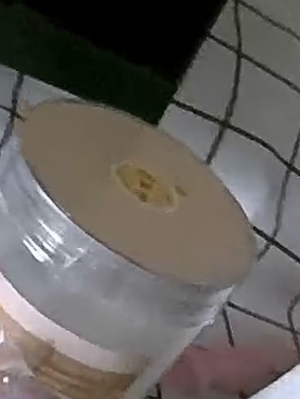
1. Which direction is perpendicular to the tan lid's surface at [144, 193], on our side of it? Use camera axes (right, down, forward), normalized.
x=0.49, y=-0.71, z=-0.50
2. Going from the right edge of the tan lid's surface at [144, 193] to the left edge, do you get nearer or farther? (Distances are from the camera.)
Nearer
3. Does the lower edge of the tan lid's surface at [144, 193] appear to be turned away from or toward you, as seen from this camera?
Toward me
